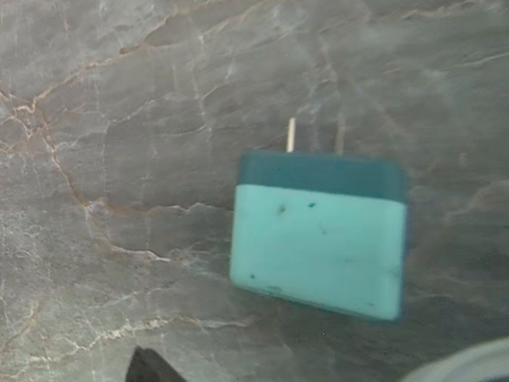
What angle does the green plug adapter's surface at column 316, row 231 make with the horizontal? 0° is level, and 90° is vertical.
3 degrees

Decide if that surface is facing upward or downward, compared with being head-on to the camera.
Up

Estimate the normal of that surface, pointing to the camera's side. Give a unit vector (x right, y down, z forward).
[0.05, -0.22, -0.98]

